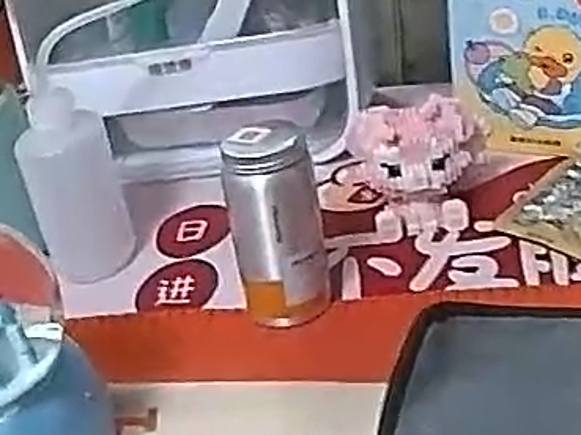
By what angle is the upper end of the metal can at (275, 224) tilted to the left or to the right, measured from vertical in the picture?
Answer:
10° left
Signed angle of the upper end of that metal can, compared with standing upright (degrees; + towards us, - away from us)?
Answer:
-6
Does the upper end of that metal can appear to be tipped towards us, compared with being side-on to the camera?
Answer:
Yes
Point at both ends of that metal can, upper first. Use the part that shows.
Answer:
(258, 124) and (294, 325)
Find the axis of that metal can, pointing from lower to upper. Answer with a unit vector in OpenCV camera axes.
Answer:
[-0.16, -0.89, -0.44]
